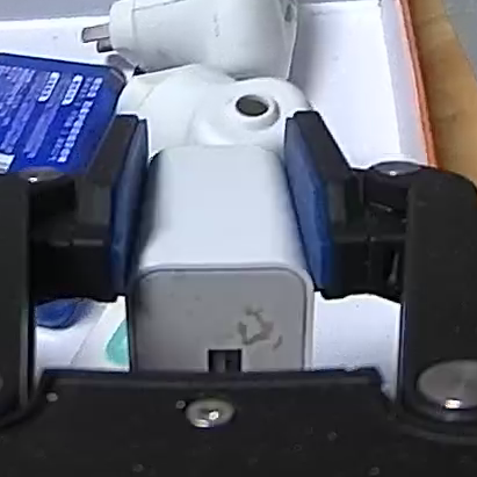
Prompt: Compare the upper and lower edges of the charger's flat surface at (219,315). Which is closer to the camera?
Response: upper

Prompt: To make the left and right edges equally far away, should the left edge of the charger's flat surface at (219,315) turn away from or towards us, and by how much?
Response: turn it 1 degree away from us

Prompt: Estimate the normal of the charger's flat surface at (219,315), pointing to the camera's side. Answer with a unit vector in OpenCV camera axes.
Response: (0.04, 0.41, -0.91)

